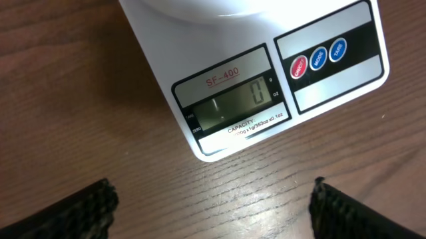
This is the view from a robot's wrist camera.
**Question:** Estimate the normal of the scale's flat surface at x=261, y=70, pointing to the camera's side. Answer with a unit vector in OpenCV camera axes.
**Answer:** [0.09, 0.23, -0.97]

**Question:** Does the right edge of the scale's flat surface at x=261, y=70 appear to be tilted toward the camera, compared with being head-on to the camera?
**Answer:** no

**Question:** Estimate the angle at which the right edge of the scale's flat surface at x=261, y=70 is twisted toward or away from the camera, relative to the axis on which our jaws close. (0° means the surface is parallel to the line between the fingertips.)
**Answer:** away by 6 degrees

